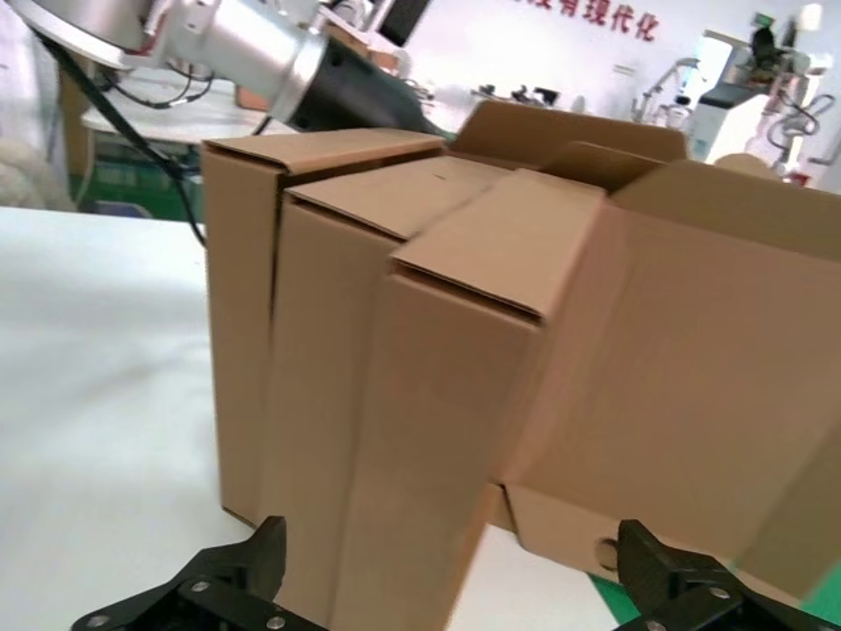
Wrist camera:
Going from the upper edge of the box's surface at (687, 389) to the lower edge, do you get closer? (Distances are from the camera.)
nope
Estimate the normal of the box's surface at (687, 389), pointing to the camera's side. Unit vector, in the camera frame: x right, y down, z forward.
(-0.37, 0.30, -0.88)
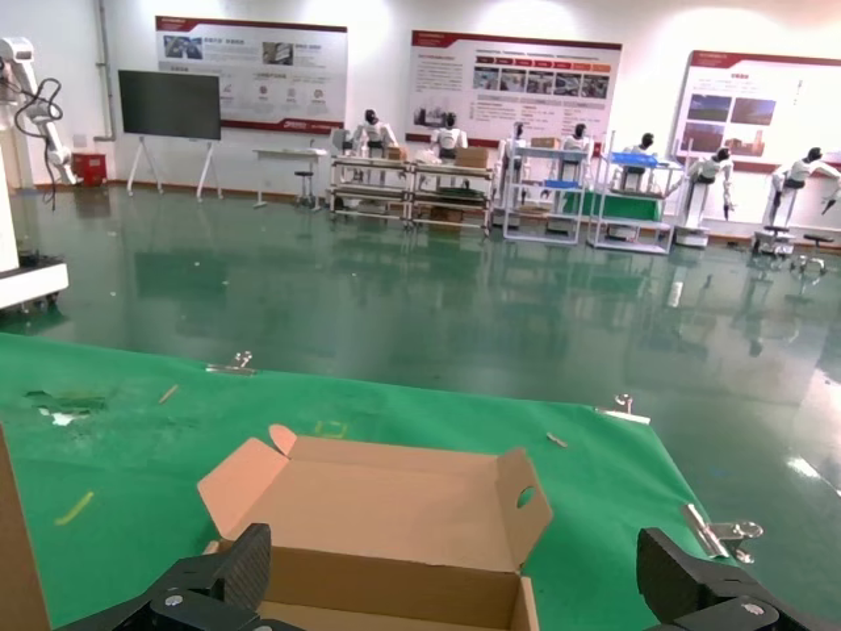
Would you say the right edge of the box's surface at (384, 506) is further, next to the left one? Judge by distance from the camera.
yep
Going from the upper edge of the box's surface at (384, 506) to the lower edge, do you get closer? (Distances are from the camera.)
yep
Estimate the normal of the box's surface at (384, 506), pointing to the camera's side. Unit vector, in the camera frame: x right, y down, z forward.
(0.09, -0.99, -0.12)
